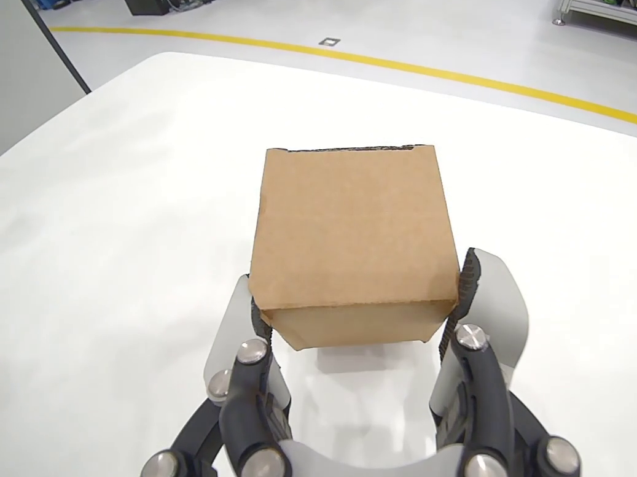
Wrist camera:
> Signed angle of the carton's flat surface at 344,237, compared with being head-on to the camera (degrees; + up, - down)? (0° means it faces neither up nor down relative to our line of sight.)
30
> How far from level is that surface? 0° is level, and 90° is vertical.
10 deg
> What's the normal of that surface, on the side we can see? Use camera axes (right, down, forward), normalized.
[-0.15, -0.49, -0.86]
